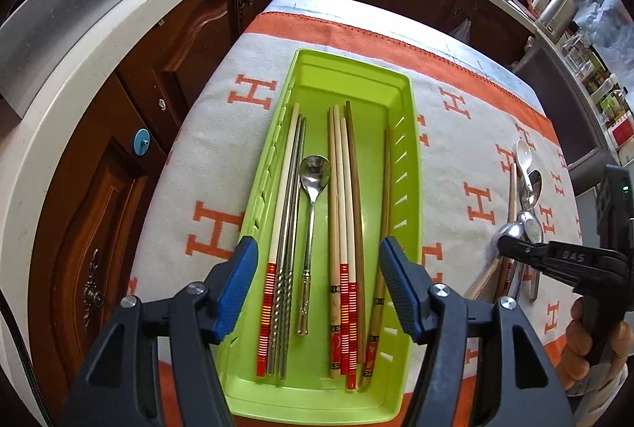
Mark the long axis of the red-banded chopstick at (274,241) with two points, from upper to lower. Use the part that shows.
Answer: (296,103) and (260,377)
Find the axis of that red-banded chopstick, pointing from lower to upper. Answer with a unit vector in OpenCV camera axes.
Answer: (0.08, -0.95, 0.31)
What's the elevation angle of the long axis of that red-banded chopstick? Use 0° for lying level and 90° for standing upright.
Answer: 0 degrees.
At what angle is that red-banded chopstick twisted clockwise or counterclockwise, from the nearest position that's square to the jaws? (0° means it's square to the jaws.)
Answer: 6 degrees clockwise.
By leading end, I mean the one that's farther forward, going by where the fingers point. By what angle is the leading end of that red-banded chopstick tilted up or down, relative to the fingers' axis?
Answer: 49 degrees up.
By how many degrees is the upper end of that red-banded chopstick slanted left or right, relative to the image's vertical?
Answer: 7 degrees right.
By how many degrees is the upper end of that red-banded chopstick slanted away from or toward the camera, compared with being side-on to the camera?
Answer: 15 degrees away.
